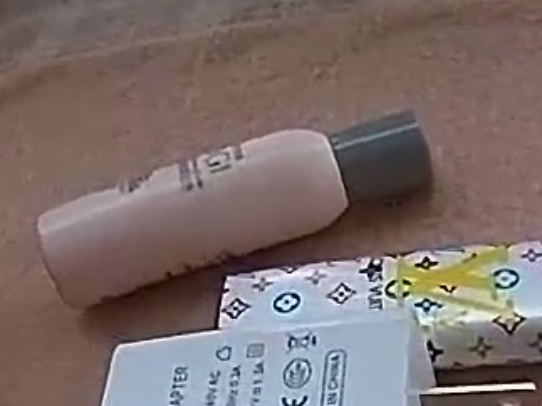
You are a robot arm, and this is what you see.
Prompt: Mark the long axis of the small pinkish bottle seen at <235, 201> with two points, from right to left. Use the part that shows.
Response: <428, 144> and <47, 269>

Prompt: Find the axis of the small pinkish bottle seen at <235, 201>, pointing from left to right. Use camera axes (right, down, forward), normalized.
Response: x=0.95, y=-0.31, z=0.03

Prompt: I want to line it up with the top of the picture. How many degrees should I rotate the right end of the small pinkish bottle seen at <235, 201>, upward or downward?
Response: turn it downward by 18°

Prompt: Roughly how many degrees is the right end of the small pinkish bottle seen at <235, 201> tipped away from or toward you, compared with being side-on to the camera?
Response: 0°

